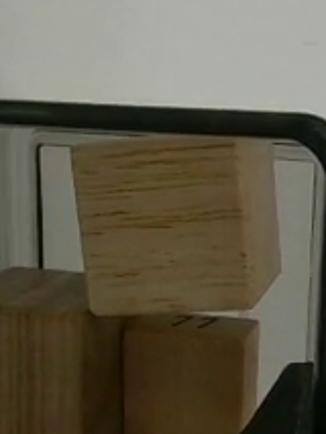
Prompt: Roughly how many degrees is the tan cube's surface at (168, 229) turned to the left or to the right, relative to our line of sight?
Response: 18 degrees to the left

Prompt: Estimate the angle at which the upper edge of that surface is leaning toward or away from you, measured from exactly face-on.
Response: 4 degrees toward me

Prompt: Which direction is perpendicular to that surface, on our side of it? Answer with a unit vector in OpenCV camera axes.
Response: (-0.31, 0.05, -0.95)

